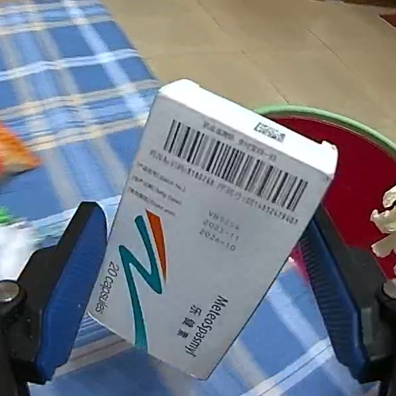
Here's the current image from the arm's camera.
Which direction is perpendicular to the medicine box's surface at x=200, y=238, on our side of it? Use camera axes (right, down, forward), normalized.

x=-0.33, y=0.37, z=-0.87

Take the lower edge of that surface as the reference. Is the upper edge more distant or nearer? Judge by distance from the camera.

nearer

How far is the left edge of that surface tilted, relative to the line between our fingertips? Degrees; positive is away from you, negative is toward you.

19

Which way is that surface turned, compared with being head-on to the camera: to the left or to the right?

left

